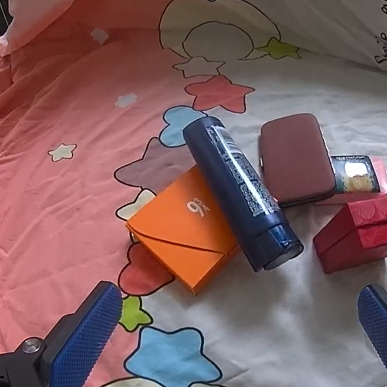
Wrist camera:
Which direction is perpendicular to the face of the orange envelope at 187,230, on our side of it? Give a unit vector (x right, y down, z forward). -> (-0.06, -0.54, -0.84)
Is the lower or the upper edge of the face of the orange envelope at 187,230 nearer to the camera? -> Lower.
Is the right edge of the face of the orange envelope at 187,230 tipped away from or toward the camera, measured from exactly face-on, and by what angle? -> Toward by 5°.
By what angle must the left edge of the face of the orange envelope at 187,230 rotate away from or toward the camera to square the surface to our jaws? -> Turn it away from the camera by 3°.
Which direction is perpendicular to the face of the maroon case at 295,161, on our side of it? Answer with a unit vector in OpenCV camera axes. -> (-0.44, -0.54, -0.72)
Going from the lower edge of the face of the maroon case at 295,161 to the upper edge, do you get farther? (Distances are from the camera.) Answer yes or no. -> Yes.
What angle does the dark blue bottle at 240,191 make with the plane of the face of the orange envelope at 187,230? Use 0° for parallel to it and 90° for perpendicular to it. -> 1°.
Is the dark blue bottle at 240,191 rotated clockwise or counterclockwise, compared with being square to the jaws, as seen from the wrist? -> Counterclockwise.
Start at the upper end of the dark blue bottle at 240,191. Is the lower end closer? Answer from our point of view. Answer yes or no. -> Yes.
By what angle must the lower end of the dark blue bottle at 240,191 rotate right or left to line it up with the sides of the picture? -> Turn it left by 29°.
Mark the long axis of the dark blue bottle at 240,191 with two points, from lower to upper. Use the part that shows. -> 280,265 and 200,118
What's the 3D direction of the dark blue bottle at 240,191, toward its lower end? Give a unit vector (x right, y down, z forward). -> (0.35, 0.79, -0.51)
